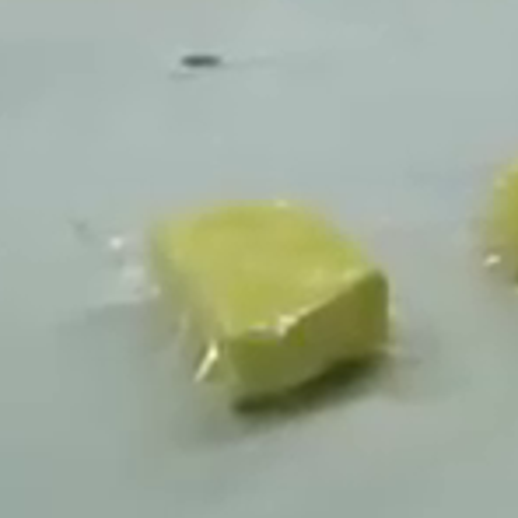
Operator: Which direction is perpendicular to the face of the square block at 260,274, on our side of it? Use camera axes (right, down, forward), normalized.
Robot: [-0.04, -0.83, -0.55]
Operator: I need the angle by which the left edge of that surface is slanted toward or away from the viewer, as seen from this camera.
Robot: 4 degrees away.
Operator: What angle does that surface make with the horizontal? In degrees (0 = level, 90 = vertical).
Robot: 2 degrees.
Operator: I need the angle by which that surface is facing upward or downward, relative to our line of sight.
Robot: 55 degrees up.
